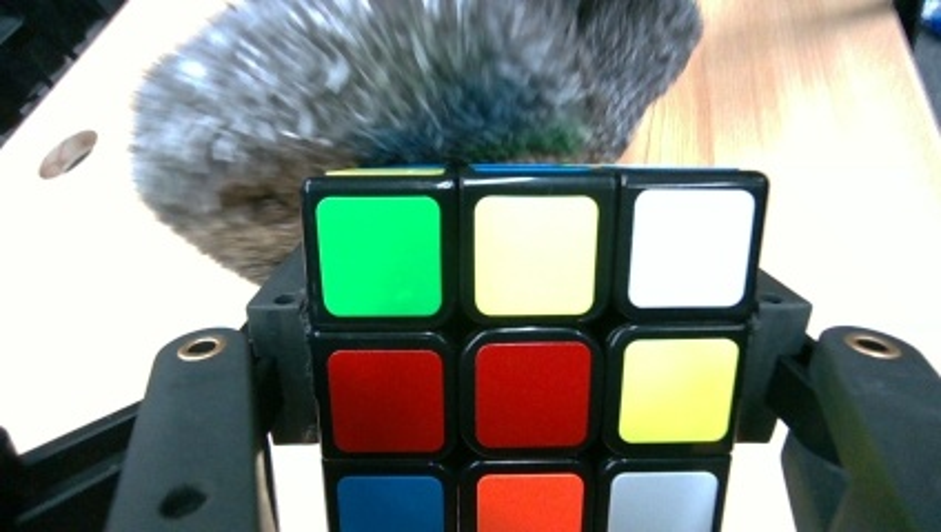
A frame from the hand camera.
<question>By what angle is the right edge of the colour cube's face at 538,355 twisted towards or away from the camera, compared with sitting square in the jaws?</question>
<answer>0°</answer>
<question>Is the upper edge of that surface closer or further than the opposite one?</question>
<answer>Closer</answer>
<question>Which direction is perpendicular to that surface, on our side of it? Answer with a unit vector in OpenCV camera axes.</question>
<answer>(0.00, 0.19, -0.98)</answer>
